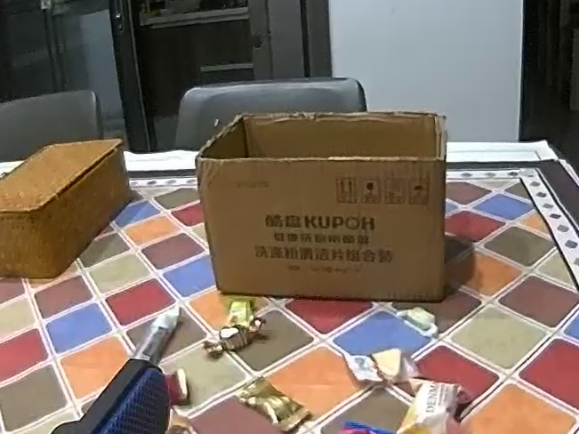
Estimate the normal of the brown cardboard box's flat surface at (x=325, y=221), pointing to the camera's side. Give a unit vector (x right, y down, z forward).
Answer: (-0.25, 0.46, -0.85)
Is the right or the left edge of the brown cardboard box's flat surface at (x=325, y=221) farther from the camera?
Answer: The left edge.
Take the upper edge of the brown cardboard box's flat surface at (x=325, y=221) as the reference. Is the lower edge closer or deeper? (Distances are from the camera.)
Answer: Deeper.
